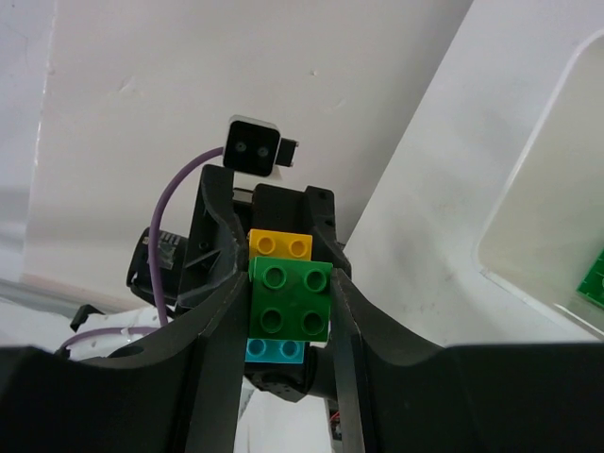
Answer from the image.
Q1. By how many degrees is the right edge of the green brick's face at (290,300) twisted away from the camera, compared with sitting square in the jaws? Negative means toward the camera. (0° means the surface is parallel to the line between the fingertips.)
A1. 9

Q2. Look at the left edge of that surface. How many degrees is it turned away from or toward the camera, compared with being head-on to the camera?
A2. 6° toward

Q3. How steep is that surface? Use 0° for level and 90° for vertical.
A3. 83°

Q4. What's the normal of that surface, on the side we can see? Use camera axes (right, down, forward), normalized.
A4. (0.14, -0.07, -0.99)

